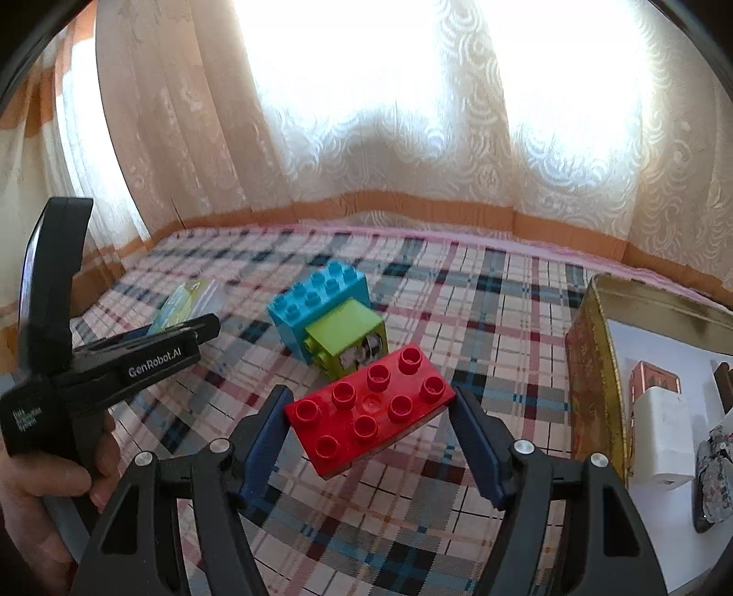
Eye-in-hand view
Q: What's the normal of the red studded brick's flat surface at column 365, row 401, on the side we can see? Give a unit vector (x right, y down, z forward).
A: [0.05, -0.65, -0.76]
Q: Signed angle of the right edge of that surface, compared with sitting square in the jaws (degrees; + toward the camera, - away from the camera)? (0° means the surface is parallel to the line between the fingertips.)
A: -3
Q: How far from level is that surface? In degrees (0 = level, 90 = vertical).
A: 15 degrees
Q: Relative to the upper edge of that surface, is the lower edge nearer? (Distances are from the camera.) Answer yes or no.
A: Yes
